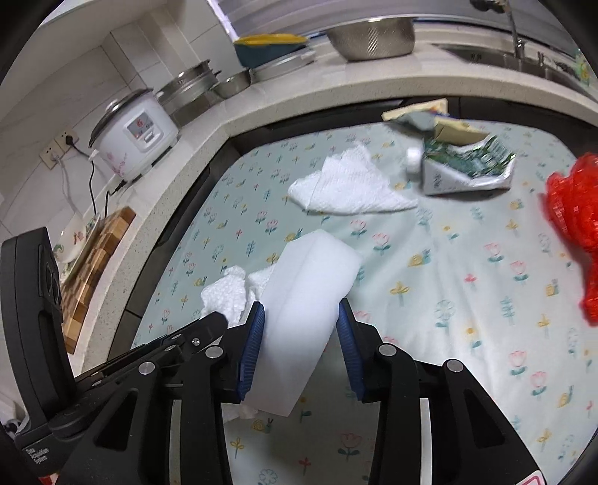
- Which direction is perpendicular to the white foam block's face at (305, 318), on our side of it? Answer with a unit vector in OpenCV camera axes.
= x=0.17, y=-0.16, z=-0.97
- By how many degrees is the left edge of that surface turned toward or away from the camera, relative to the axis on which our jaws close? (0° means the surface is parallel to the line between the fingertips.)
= 10° toward.
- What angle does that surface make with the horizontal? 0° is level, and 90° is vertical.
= 44°.
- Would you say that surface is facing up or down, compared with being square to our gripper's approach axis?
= Up.
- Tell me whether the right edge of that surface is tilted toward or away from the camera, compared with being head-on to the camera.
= Away.
